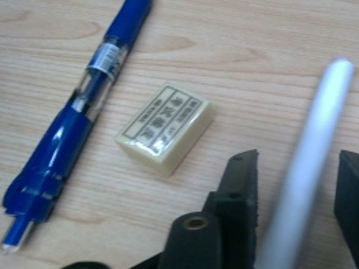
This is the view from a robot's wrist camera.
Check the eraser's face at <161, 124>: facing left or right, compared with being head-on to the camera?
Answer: Left
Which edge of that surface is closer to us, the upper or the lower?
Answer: Lower
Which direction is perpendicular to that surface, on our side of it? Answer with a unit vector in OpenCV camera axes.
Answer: [-0.23, -0.52, -0.82]
